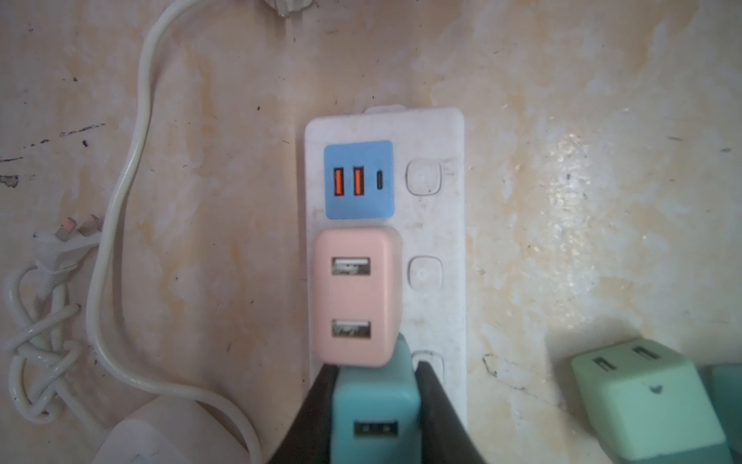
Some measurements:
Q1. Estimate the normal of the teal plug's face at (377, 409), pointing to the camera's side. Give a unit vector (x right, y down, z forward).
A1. [-0.03, 0.05, -1.00]

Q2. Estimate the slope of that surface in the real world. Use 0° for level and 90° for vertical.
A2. 9 degrees

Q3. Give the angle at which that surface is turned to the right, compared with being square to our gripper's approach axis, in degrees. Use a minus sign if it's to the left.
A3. -1

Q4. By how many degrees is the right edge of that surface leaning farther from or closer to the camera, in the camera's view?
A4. 0 degrees

